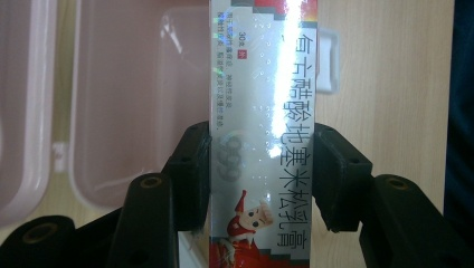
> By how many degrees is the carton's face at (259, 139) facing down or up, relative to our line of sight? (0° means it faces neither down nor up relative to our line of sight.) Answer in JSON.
{"direction": "down", "degrees": 3}
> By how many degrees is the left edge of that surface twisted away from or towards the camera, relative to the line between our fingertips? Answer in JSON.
{"direction": "away", "degrees": 1}
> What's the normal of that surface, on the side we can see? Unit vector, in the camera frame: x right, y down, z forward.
x=-0.01, y=0.02, z=-1.00
